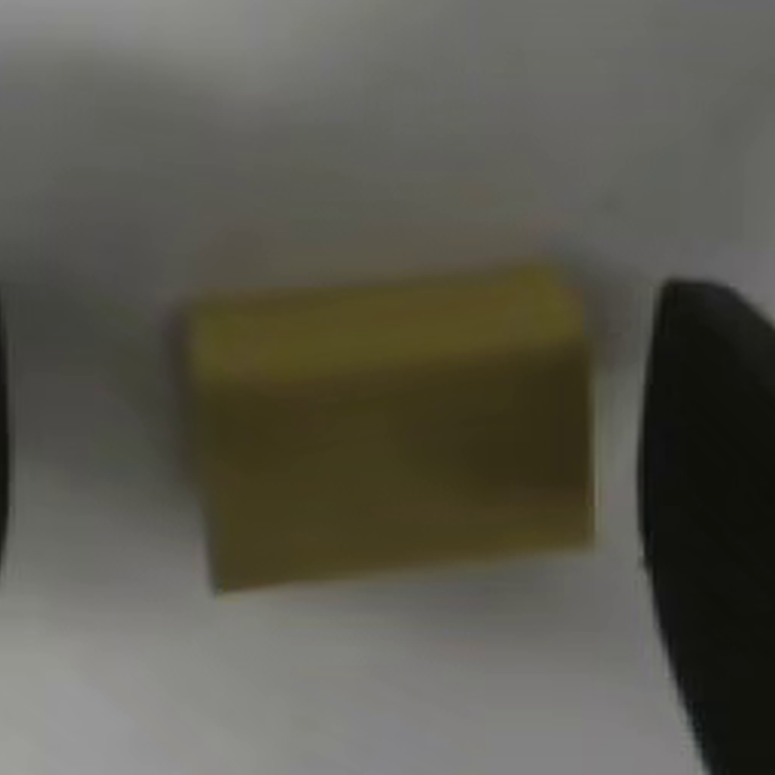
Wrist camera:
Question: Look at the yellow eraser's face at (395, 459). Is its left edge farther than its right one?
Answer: No

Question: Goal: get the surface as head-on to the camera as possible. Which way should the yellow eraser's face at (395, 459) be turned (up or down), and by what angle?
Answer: Turn it 34° up

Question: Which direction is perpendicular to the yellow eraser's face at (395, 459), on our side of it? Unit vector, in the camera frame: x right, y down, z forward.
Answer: [0.16, 0.51, -0.85]

